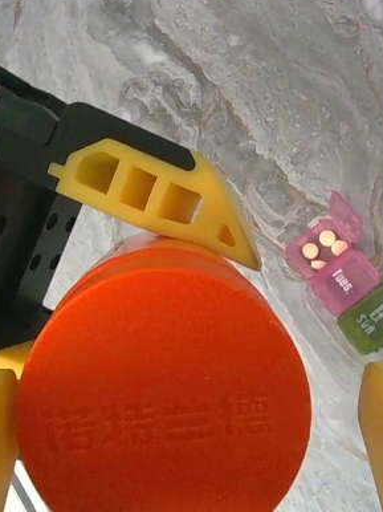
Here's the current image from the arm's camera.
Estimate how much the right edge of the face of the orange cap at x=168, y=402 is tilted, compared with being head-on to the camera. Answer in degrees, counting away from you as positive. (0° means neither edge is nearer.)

0

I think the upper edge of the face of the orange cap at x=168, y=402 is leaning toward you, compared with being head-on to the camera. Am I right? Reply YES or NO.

YES

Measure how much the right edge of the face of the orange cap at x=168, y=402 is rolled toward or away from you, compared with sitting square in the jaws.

away by 2 degrees

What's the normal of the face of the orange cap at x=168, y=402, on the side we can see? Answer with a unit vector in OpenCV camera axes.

x=0.04, y=0.11, z=-0.99

